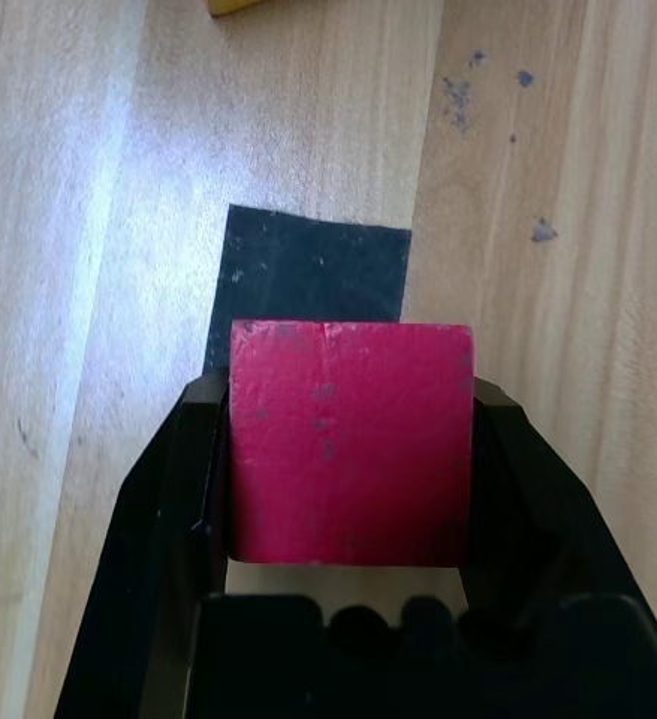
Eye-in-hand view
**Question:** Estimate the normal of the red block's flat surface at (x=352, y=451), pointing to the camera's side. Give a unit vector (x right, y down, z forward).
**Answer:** x=0.07, y=0.04, z=-1.00

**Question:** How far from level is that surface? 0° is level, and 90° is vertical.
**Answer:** 6 degrees

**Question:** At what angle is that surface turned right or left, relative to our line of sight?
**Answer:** 7 degrees right

